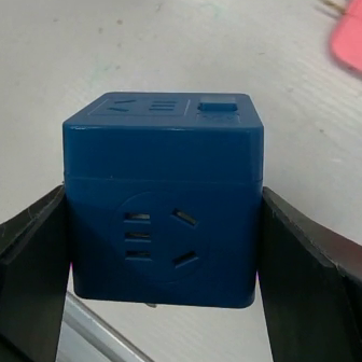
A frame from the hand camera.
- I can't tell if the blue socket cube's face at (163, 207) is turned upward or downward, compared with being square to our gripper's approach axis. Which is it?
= up
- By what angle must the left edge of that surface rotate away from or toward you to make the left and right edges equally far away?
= turn it 7° toward me
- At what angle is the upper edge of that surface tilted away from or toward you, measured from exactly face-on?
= 23° toward
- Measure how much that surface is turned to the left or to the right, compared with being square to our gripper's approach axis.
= 7° left
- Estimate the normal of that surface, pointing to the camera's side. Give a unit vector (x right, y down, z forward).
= (-0.07, 0.33, -0.94)
